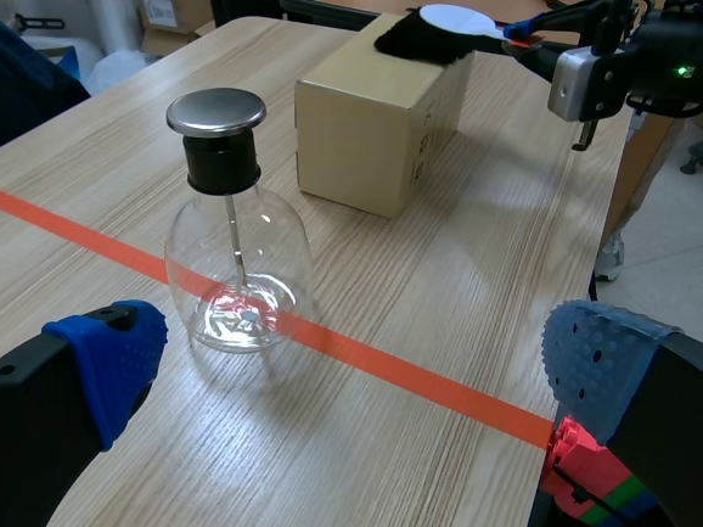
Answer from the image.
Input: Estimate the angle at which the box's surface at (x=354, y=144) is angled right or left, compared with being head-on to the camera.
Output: left by 27°
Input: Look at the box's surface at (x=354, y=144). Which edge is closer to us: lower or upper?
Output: upper
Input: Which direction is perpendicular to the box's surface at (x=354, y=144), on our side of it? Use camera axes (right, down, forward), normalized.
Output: [-0.42, 0.61, -0.67]
